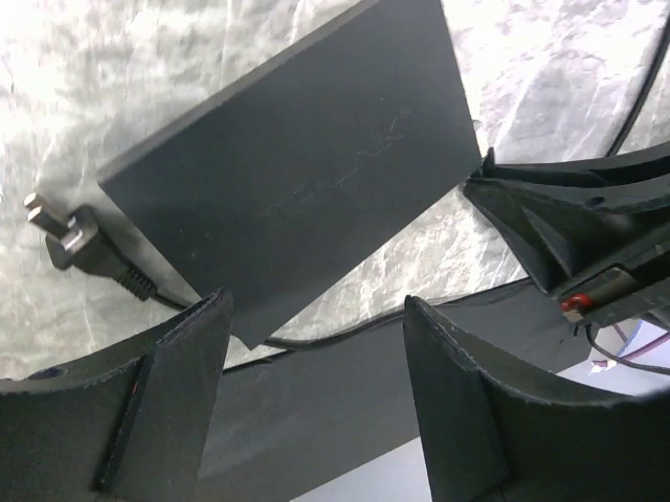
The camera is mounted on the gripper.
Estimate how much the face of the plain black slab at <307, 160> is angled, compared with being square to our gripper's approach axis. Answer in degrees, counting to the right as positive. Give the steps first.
Normal (right, down, forward): (0.47, 0.37, -0.80)
Fingers: (0.01, -0.77, 0.64)
Result: 31
